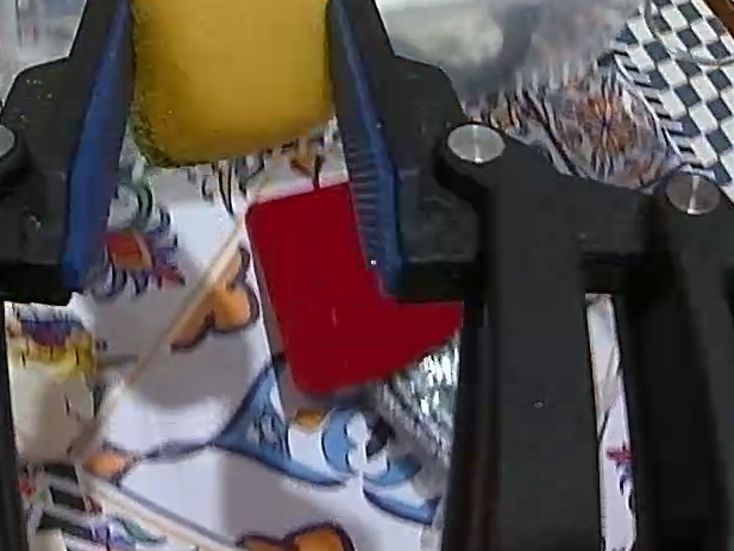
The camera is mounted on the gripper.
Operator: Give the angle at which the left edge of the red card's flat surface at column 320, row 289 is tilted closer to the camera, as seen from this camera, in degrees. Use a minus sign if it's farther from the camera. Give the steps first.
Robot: Normal (right, down, forward): [-0.07, -0.52, -0.85]
Result: -7
